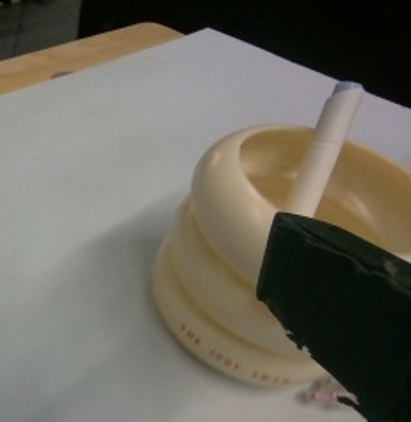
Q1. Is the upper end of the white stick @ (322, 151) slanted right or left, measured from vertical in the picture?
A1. right

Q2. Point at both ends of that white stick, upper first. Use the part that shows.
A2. (349, 82) and (299, 214)

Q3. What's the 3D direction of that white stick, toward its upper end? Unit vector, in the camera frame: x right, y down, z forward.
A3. (0.31, -0.95, 0.05)

